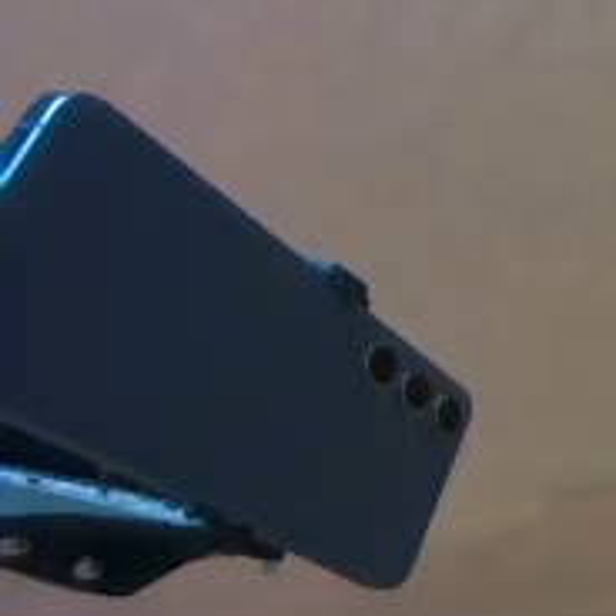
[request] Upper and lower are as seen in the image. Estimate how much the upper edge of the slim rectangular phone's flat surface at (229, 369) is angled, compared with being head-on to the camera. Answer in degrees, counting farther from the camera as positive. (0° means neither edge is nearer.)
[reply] -2
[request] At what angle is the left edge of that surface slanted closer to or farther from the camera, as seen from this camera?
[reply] 42 degrees closer
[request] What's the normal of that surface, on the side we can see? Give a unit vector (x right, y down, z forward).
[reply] (0.71, 0.00, -0.71)
